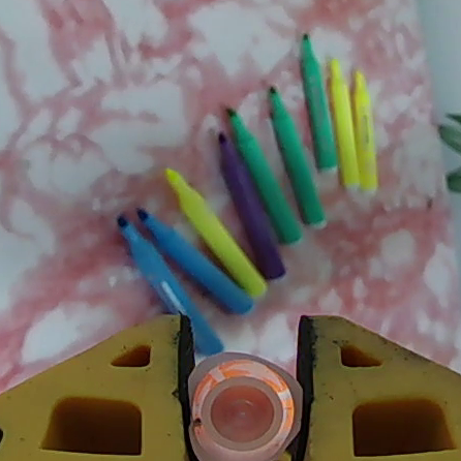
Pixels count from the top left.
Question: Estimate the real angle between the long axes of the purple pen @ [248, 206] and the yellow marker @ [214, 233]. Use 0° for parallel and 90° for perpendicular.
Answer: 19 deg

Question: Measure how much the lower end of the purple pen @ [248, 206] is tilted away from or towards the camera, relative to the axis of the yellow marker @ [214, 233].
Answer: 14 deg towards the camera

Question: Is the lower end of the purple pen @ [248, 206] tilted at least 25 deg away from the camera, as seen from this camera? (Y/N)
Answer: N

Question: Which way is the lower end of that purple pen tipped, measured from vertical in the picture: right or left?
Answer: right

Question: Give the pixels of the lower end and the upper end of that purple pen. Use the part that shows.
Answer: [276, 279] and [220, 132]

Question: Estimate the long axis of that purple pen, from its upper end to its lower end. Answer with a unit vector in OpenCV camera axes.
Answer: [0.34, 0.89, 0.29]

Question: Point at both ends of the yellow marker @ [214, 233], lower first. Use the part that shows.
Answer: [261, 295] and [167, 169]

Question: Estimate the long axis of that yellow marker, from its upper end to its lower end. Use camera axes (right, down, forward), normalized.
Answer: [0.50, 0.70, 0.50]

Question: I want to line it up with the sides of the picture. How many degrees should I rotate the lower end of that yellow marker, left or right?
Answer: turn it 37 deg left

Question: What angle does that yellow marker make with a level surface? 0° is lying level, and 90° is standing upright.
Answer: 4 deg

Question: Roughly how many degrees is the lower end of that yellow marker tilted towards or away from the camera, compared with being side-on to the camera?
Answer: 30 deg away from the camera

